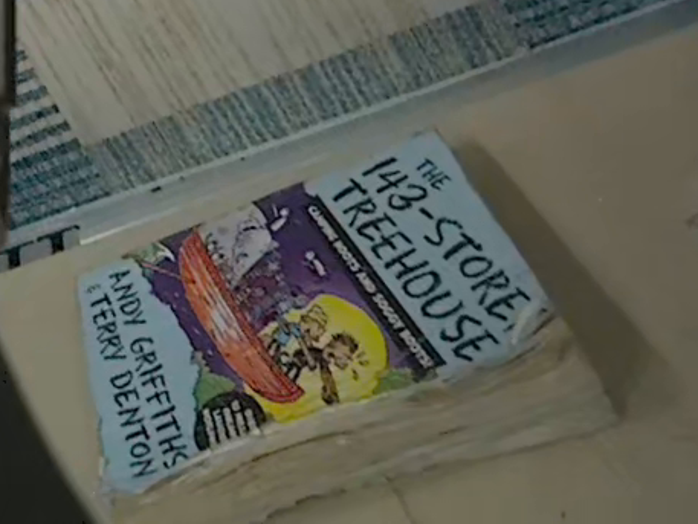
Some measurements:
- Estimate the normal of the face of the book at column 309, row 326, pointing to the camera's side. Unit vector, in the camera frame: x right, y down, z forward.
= [-0.37, -0.67, -0.65]
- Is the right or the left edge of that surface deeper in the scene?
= the left edge
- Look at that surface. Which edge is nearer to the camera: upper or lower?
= the lower edge
